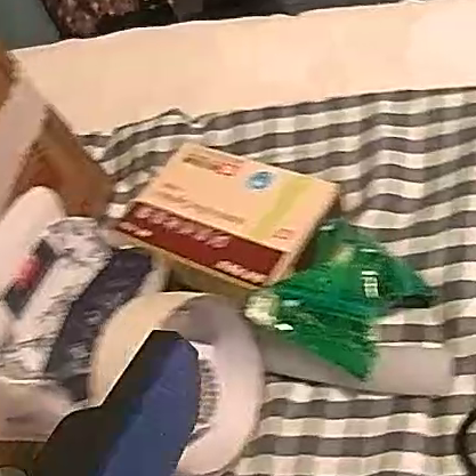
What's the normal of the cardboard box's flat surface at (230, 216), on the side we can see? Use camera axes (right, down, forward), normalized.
x=-0.28, y=-0.62, z=-0.73

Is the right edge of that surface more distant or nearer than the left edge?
Nearer.

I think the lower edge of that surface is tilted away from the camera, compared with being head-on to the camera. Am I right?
No.

